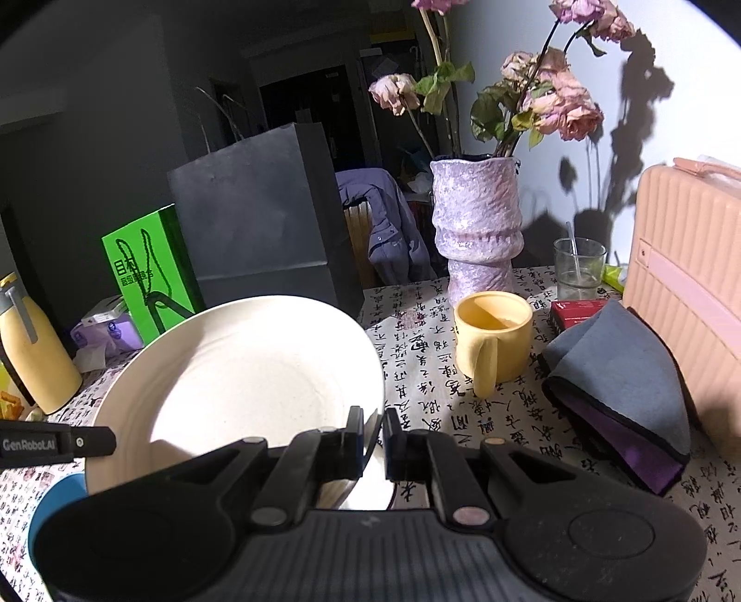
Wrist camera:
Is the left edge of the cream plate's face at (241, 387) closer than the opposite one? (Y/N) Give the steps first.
Normal (right, down, forward): (-0.16, -0.72, -0.68)
Result: N

